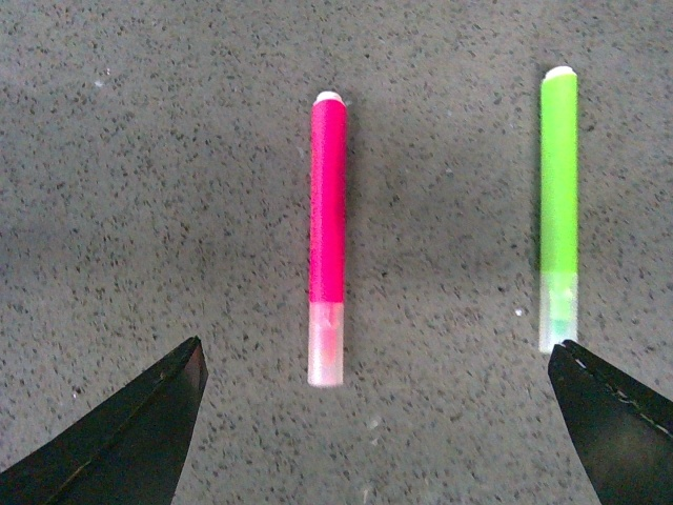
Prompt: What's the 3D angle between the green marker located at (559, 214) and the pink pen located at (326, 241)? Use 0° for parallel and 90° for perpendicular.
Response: 2°.

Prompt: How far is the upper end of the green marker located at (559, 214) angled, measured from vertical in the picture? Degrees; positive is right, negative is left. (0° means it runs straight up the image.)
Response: 0

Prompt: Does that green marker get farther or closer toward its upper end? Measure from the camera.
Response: Farther.

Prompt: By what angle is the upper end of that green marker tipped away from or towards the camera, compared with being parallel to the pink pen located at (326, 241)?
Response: 0°.

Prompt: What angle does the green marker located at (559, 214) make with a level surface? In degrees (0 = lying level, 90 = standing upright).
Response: 1°.

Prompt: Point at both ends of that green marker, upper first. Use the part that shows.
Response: (558, 67) and (559, 354)

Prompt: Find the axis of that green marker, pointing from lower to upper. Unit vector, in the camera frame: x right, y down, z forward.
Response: (0.06, -0.99, 0.12)

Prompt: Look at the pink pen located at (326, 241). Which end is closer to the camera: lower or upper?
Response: Lower.

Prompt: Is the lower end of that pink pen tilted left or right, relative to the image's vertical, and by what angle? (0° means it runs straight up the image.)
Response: 1° left.

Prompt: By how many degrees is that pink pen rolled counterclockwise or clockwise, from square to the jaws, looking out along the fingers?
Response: 0°.

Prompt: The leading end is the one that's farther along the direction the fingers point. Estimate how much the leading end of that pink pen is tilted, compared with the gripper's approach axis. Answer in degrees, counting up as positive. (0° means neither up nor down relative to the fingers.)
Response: 53

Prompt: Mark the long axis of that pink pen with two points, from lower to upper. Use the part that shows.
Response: (323, 386) and (330, 92)

